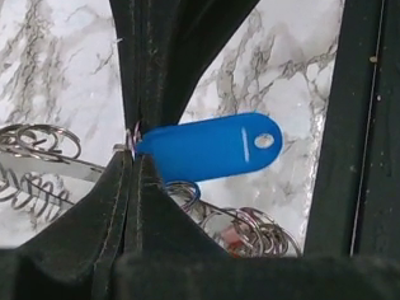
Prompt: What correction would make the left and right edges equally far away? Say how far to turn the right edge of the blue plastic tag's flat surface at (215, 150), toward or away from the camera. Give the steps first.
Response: Normal (right, down, forward): [0.08, 0.35, -0.93]
Result: turn it toward the camera by 7 degrees

